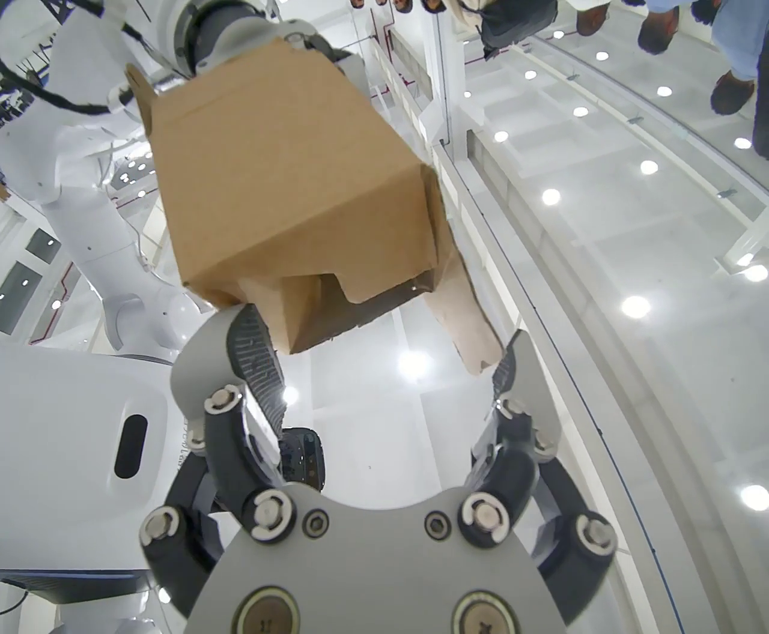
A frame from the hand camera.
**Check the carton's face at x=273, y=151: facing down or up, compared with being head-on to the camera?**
up

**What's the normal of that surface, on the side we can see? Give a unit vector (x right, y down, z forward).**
x=-0.07, y=-0.33, z=-0.94

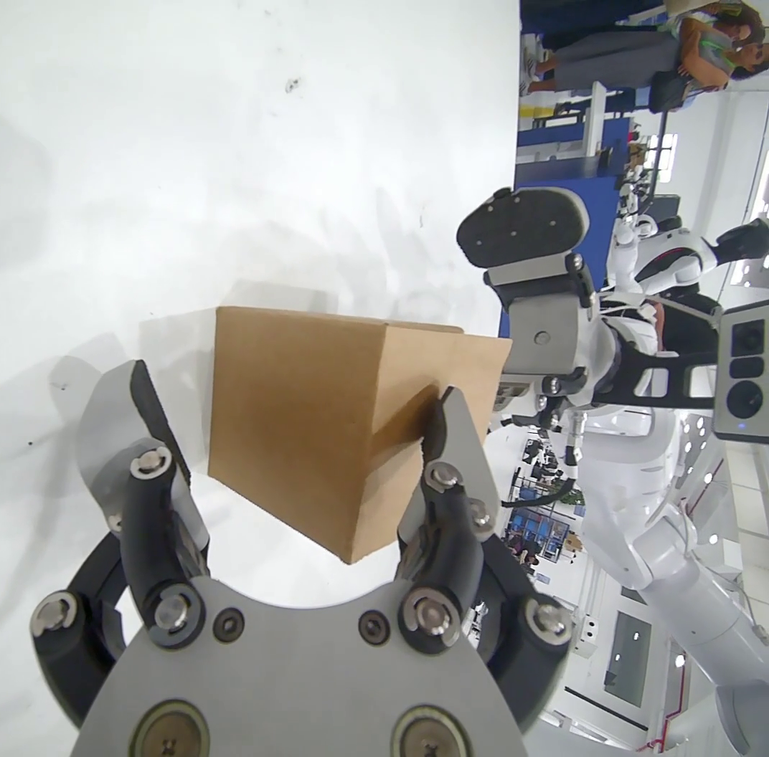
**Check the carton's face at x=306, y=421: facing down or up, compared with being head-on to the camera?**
down

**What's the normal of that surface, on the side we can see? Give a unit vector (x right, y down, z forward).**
x=-0.44, y=0.09, z=-0.90

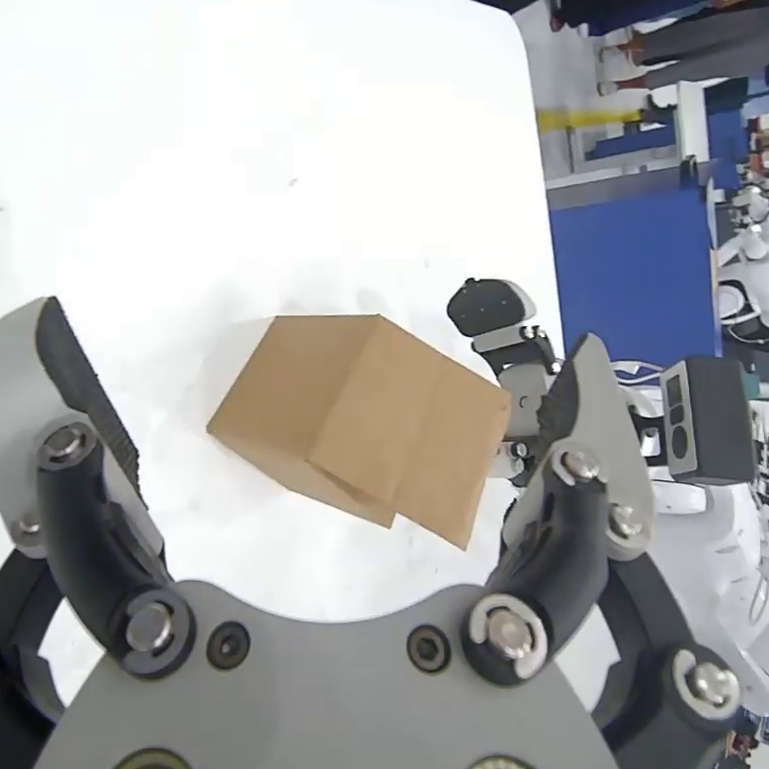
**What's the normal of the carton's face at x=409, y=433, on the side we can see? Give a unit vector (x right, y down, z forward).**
x=0.48, y=-0.10, z=-0.87

